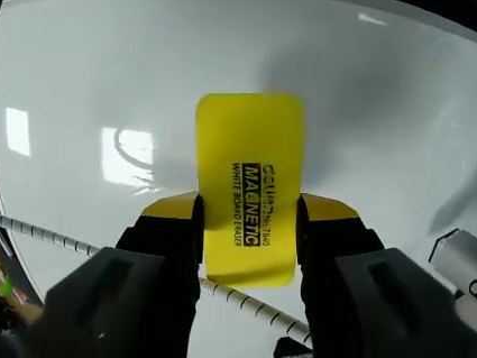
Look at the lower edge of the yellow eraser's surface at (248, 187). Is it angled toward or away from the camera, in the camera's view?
Away.
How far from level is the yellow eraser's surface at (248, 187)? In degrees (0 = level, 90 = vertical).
6 deg.
